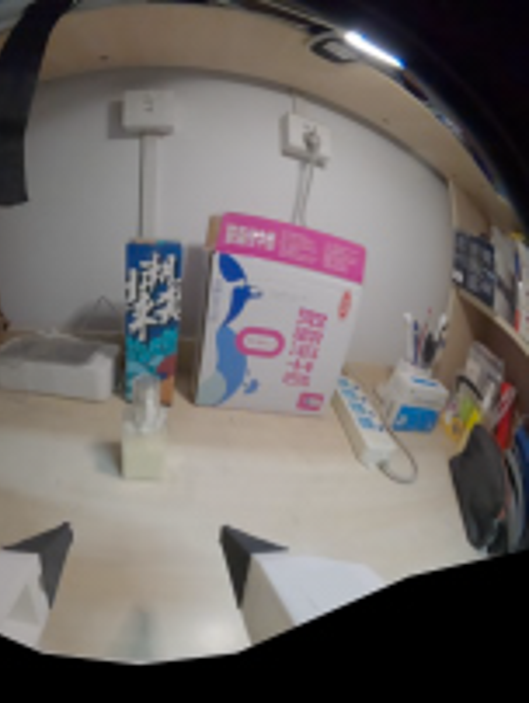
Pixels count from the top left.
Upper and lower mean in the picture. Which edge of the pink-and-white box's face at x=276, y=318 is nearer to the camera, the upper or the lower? the upper edge
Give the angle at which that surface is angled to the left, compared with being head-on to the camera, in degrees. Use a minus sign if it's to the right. -16
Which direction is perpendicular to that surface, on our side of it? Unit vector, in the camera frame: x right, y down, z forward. x=0.22, y=0.40, z=-0.89
